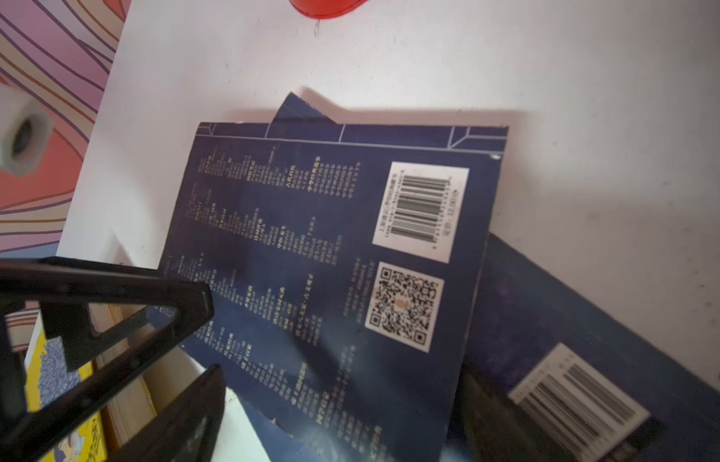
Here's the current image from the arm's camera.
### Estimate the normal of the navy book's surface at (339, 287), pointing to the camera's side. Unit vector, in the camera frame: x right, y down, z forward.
(-0.39, -0.14, -0.91)

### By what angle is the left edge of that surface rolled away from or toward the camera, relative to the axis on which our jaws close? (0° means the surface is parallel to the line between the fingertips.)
away from the camera by 26 deg

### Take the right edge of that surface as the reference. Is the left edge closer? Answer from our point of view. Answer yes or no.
no

